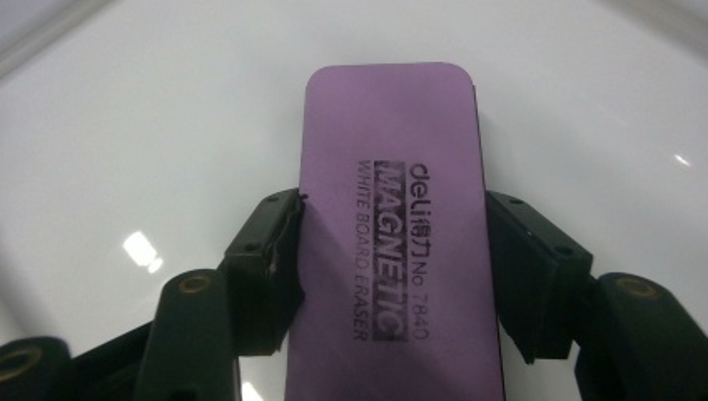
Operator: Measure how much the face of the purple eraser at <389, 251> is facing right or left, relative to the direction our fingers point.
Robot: Left by 6°.
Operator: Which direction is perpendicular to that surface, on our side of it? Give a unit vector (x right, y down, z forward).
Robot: (-0.08, -0.26, -0.96)
